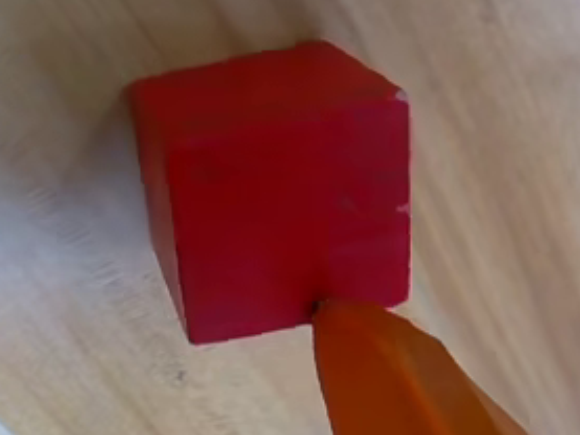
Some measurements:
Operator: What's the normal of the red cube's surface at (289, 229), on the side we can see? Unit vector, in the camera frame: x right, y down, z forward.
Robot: (0.27, 0.39, -0.88)
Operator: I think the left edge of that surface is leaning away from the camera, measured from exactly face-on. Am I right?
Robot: no
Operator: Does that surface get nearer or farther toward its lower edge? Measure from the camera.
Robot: farther
